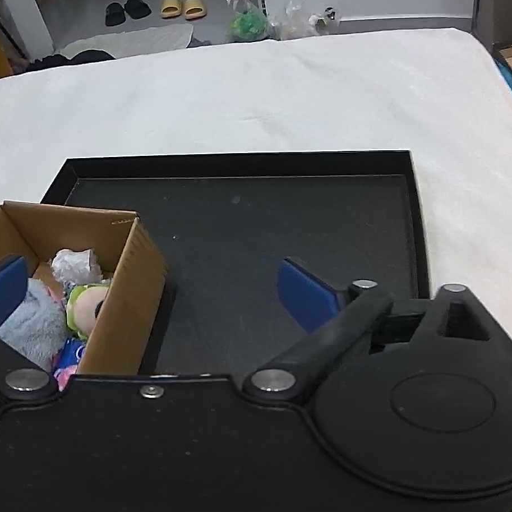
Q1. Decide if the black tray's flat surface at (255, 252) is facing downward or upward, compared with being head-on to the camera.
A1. Up

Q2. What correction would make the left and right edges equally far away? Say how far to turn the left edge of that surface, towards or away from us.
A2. Turn it towards us by 7°

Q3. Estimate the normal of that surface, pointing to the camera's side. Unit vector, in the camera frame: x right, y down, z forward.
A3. (-0.10, -0.54, -0.84)

